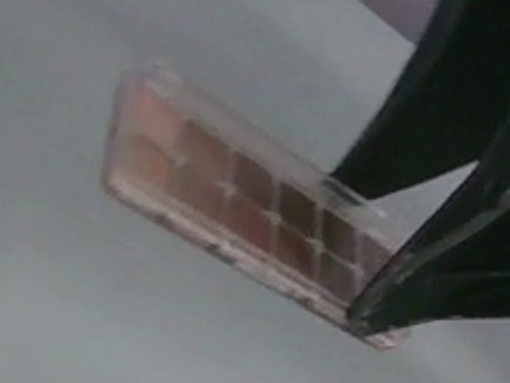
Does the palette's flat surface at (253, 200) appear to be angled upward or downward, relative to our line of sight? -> up
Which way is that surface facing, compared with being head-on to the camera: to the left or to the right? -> right
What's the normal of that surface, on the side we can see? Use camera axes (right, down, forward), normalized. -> [0.62, -0.48, -0.63]
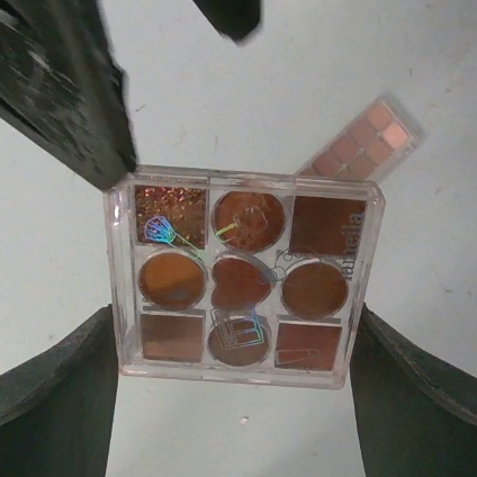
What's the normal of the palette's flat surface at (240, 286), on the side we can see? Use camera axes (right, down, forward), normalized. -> [-0.04, 0.41, -0.91]
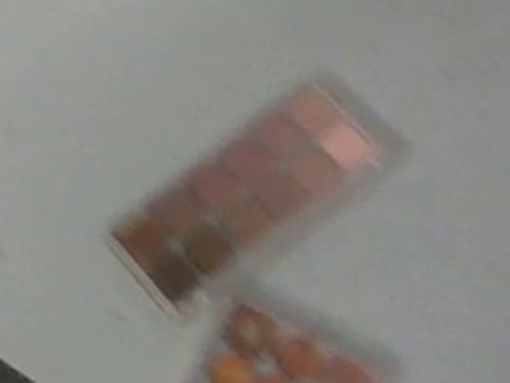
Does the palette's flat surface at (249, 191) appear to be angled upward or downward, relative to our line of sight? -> up
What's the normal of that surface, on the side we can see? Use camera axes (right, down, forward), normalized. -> [0.30, -0.33, -0.90]
